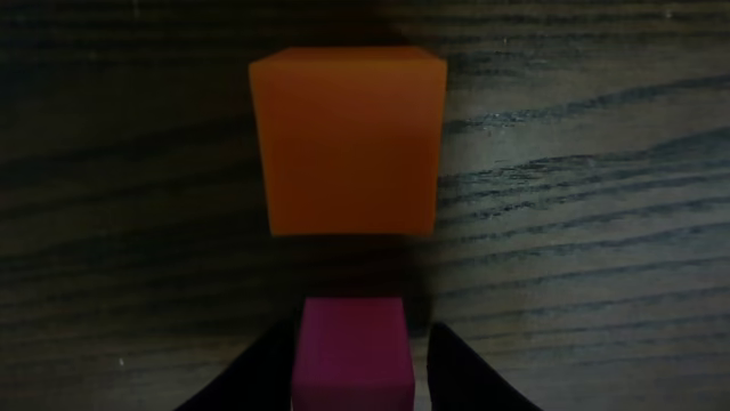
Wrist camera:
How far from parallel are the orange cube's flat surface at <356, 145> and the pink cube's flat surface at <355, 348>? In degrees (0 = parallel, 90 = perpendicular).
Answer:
88 deg
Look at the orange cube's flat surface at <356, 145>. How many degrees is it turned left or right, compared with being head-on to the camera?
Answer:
0 deg
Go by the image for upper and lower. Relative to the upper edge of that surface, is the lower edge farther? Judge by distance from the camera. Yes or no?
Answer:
yes
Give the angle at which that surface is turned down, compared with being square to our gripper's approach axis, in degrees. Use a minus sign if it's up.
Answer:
-1
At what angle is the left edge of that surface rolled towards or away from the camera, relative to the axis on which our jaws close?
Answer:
4 deg towards the camera
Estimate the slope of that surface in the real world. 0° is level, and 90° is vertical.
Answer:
0 deg
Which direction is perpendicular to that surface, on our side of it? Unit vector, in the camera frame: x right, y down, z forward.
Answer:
(0.02, 0.43, -0.90)
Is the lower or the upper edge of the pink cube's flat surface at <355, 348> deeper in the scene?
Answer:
the upper edge
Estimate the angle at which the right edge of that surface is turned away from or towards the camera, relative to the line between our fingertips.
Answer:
1 deg away from the camera
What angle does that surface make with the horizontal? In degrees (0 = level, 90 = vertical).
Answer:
88 deg
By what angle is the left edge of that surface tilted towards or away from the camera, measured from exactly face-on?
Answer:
1 deg away from the camera
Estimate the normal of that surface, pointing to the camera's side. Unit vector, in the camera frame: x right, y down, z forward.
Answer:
(0.00, -0.88, -0.47)
